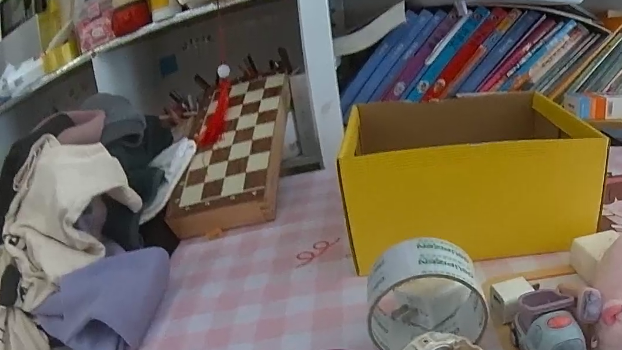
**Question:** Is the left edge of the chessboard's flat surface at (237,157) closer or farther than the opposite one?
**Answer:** Farther

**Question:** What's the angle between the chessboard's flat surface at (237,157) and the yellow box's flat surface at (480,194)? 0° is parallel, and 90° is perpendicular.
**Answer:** 65°

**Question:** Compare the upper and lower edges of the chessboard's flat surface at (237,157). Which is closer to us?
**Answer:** The lower edge

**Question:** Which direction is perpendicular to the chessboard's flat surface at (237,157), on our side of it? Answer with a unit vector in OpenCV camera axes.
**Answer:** [-0.23, -0.67, -0.70]

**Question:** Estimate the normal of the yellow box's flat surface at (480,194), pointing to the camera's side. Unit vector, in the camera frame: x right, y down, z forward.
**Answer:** [-0.13, 0.38, -0.92]

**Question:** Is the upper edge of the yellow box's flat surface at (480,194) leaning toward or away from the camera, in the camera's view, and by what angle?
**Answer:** Toward the camera by 26°

